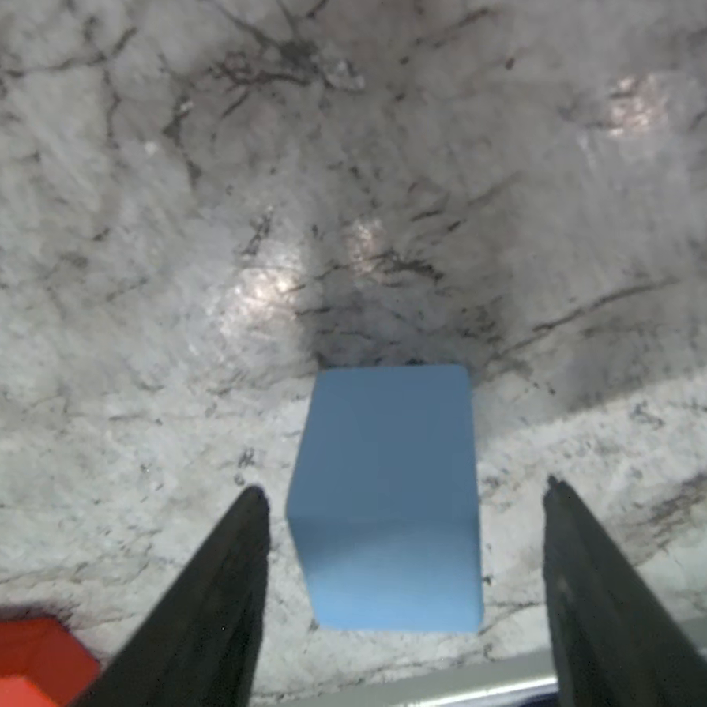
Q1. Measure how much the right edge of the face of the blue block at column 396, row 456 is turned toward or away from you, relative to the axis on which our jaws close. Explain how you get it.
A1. Normal (right, down, forward): (-0.13, -0.70, -0.71)
Line between the fingertips: (0.99, 0.02, -0.10)
Result: toward by 4°

